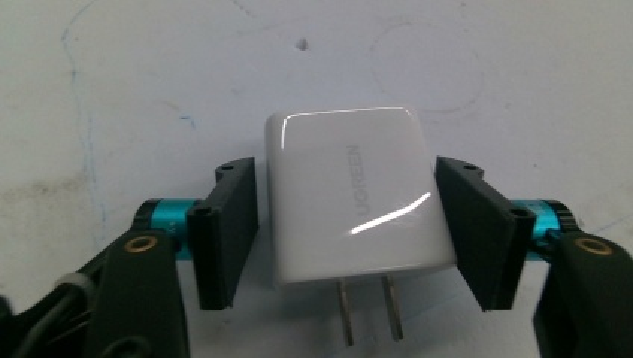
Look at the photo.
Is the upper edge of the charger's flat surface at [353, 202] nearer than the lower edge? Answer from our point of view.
no
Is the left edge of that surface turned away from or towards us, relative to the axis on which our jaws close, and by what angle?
towards by 3 degrees
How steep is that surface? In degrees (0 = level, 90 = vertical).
0 degrees
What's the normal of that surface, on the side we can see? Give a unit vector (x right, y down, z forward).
[0.05, -0.41, -0.91]
